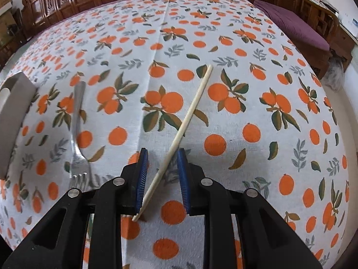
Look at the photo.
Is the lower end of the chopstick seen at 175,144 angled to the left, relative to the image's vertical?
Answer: yes
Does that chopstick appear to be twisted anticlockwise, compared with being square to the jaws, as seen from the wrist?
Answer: no
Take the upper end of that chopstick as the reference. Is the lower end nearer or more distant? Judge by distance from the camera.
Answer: nearer
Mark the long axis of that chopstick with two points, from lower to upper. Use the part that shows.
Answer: 133,221 and 211,64
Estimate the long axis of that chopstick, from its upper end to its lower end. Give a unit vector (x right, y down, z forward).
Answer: x=-0.41, y=0.84, z=-0.37
